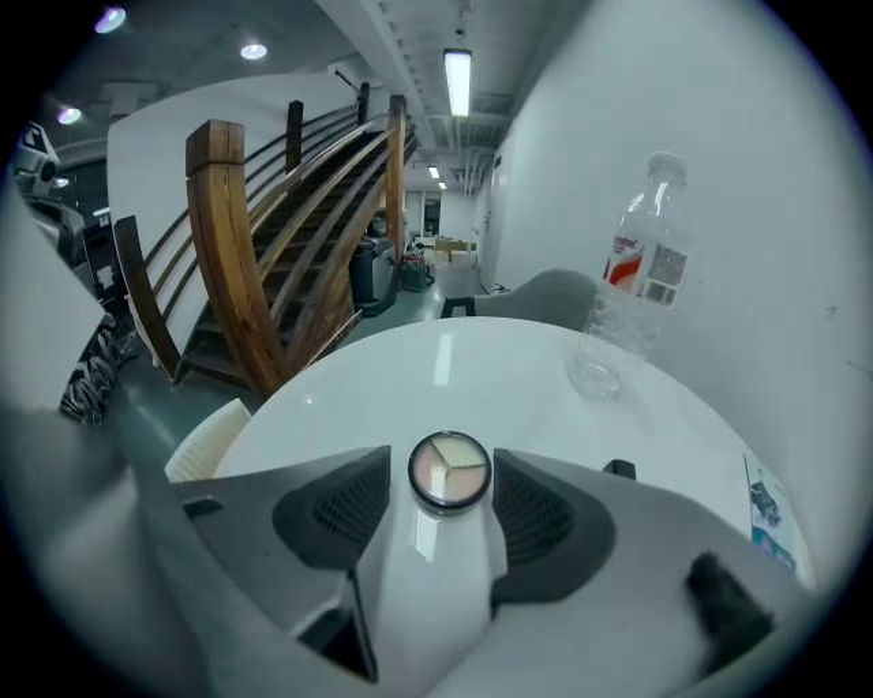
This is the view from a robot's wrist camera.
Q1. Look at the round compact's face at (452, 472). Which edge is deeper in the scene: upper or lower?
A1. The upper edge

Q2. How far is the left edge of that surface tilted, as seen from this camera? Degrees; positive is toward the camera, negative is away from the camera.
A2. 6

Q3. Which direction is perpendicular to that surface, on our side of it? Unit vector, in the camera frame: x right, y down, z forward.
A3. [0.04, -0.81, -0.59]

